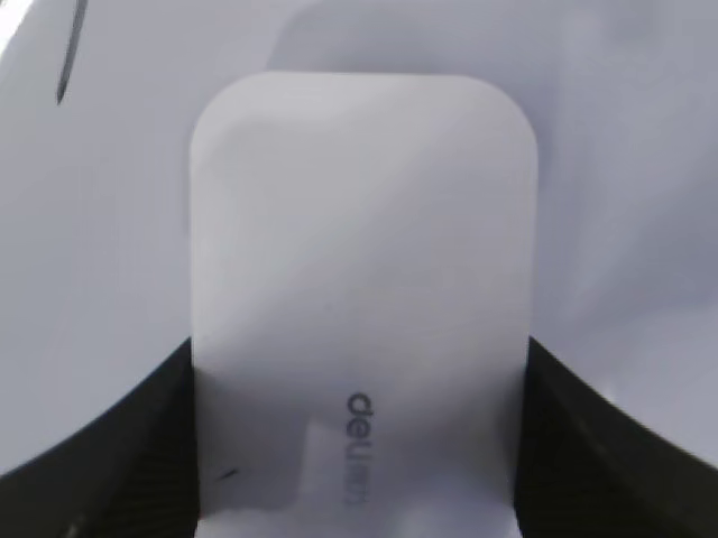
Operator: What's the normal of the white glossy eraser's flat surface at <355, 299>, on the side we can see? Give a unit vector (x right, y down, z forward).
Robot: x=-0.02, y=0.17, z=-0.99
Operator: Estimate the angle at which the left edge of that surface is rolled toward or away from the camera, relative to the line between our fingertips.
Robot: 3 deg away from the camera
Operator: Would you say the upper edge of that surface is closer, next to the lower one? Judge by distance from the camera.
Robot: yes
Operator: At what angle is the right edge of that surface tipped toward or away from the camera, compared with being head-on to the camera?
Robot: 2 deg toward the camera
